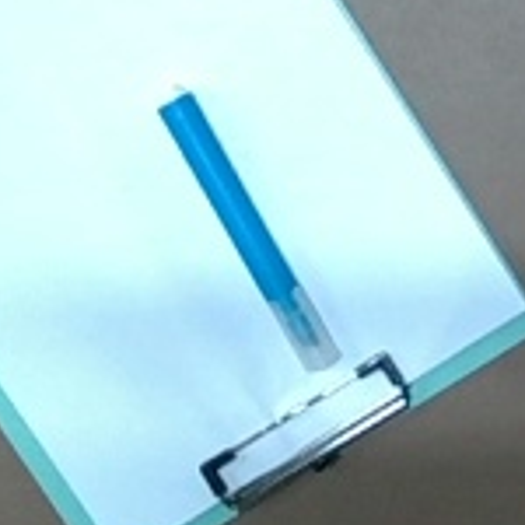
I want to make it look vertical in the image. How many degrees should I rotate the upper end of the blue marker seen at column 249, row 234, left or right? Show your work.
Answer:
Ends: upper column 171, row 99; lower column 327, row 367
Result: Turn it 30 deg right.
